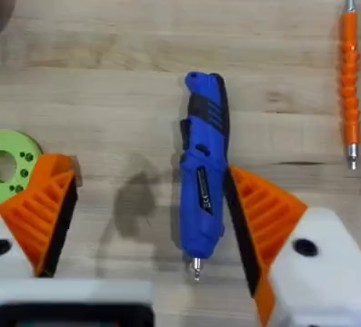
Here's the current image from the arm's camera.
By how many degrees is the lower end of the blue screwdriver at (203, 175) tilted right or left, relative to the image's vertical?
4 degrees left

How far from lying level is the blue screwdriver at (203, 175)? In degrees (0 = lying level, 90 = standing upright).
3 degrees

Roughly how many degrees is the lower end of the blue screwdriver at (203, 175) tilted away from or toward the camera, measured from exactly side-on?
7 degrees toward the camera

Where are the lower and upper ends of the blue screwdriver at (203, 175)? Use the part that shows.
(196, 280) and (210, 72)

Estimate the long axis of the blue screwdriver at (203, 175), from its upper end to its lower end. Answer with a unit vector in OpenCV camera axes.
[-0.08, 0.99, -0.14]

